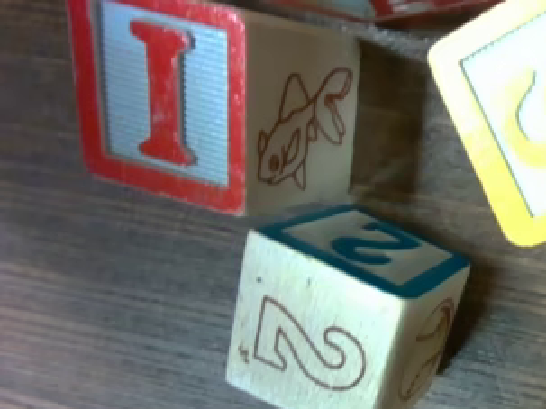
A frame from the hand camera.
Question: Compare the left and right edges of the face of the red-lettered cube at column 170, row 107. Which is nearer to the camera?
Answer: right

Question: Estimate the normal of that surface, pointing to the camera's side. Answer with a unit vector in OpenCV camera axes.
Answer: [-0.61, 0.17, -0.78]

